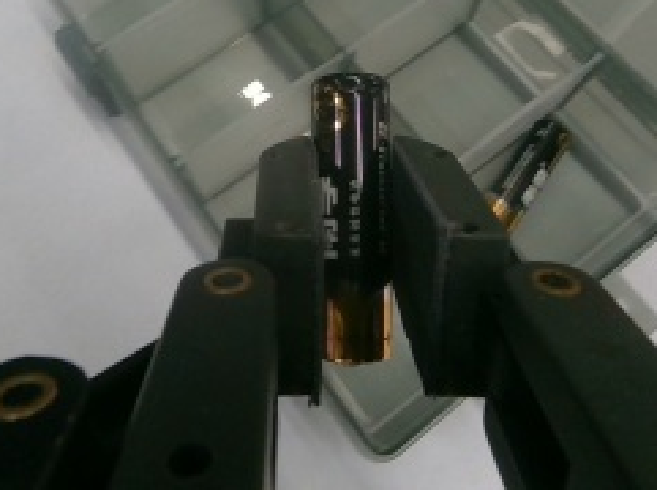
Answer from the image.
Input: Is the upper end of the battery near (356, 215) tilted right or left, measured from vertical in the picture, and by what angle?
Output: Left by 3°.
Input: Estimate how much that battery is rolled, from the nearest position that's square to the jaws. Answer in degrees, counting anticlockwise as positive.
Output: 3
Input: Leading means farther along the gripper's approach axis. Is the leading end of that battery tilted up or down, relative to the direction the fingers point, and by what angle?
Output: Up by 66°.
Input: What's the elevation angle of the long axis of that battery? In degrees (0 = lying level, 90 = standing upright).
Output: 13°.
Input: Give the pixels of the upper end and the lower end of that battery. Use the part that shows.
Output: (349, 74) and (362, 363)
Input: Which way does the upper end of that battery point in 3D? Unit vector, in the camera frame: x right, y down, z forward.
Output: x=-0.04, y=-1.00, z=-0.03
